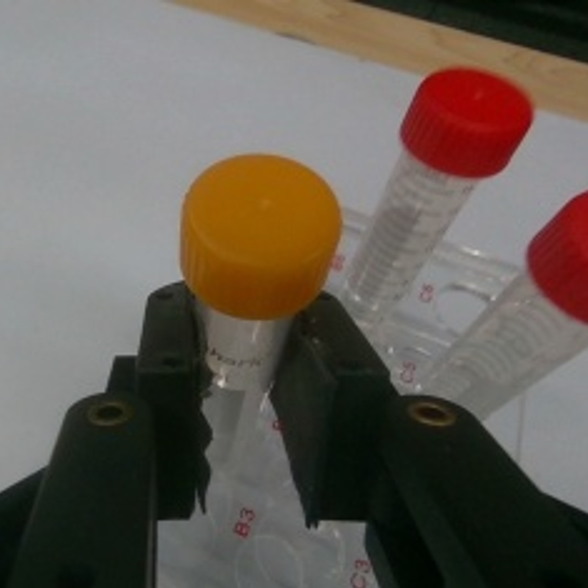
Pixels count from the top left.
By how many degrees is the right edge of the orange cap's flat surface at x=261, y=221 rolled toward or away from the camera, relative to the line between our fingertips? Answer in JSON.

{"direction": "toward", "degrees": 2}

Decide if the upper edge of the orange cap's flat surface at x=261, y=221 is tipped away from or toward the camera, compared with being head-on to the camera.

away

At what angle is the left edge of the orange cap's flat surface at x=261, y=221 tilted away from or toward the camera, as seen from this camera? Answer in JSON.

{"direction": "toward", "degrees": 7}

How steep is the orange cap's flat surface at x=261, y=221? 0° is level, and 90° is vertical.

5°

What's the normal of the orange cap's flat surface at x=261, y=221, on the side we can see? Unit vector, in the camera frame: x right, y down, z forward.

(0.15, -0.50, -0.85)

